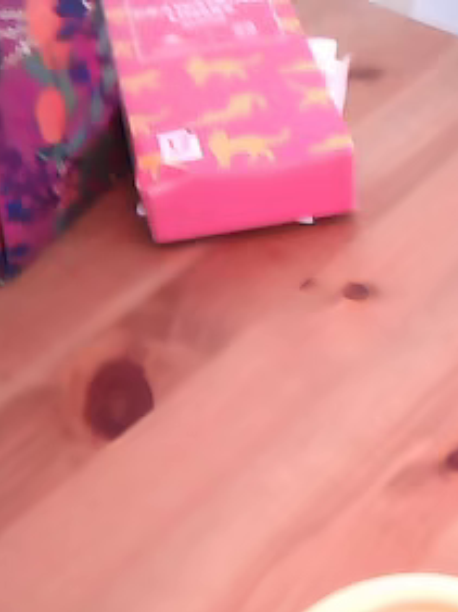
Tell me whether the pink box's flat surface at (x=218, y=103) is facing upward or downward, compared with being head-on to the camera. Upward.
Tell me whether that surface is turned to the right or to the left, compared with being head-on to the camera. To the left.
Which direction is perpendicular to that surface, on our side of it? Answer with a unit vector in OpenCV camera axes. x=-0.11, y=-0.75, z=-0.66
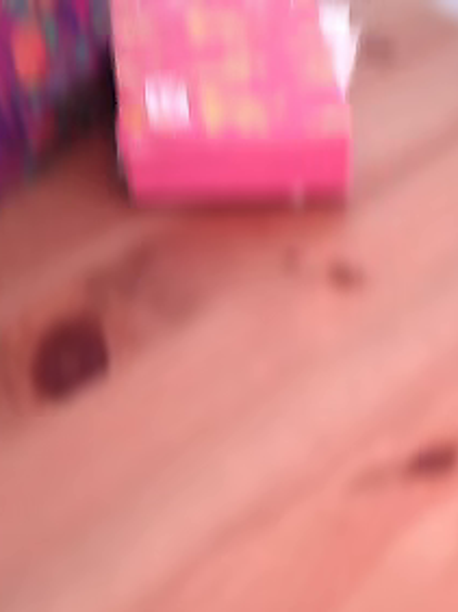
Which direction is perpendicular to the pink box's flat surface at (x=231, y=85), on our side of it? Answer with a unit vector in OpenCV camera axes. x=-0.04, y=-0.73, z=-0.69
